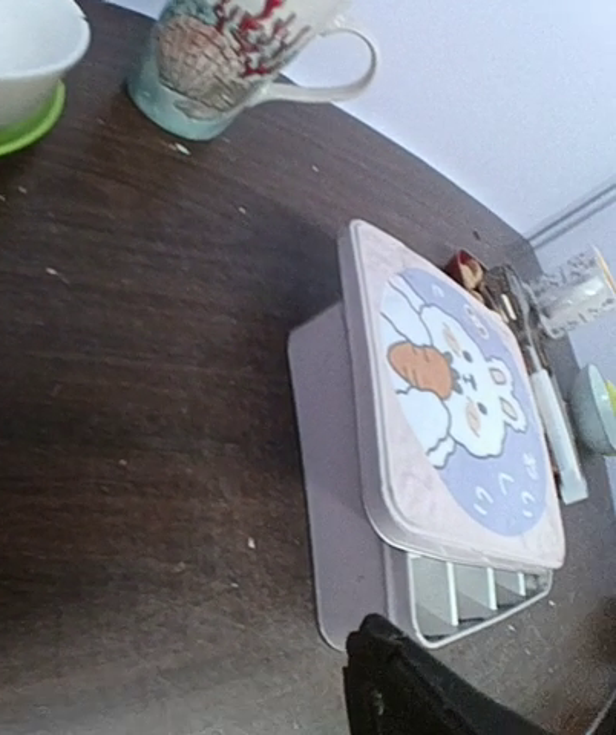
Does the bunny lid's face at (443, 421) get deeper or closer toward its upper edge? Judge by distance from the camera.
deeper

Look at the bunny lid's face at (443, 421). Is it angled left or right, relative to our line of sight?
right

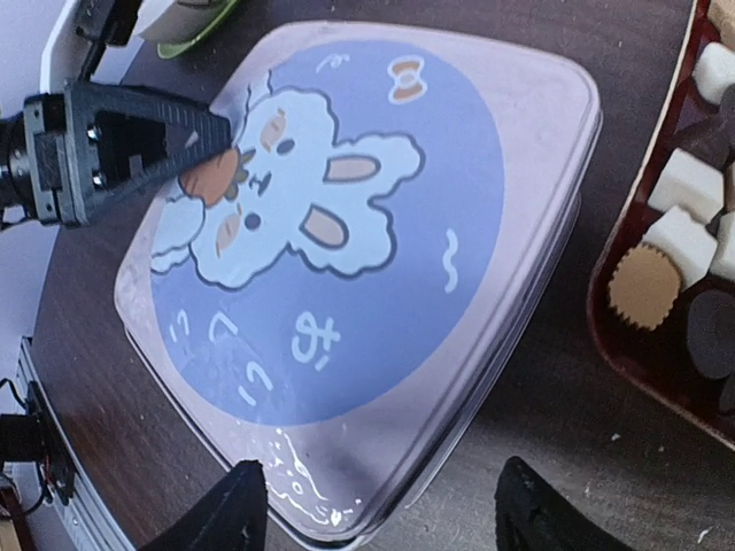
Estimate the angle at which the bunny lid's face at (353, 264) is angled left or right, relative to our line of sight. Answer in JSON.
{"direction": "left", "degrees": 28}

